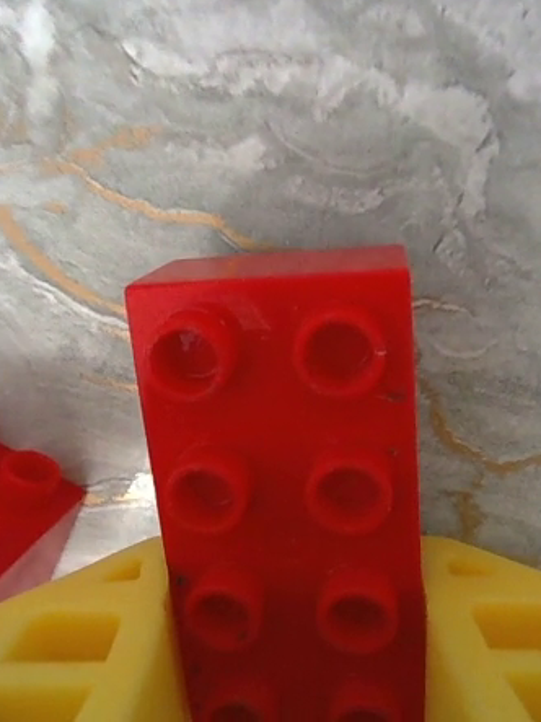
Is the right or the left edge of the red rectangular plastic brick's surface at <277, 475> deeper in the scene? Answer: left
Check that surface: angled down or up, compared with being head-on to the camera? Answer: down
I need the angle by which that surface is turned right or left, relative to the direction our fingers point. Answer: 7 deg left
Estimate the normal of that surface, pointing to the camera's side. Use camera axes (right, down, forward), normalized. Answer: [-0.14, 0.25, -0.96]
